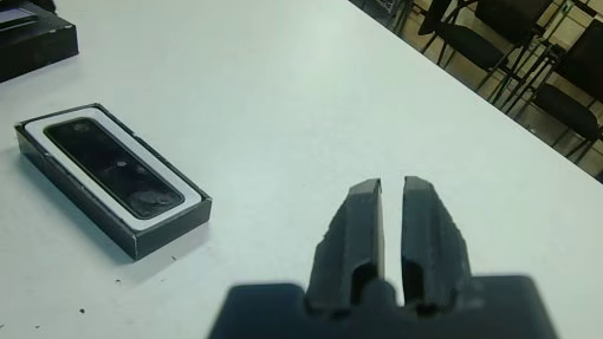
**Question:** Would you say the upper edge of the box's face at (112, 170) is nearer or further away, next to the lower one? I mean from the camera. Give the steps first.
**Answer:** Normal (right, down, forward): x=0.27, y=-0.72, z=-0.64
Result: Further away.

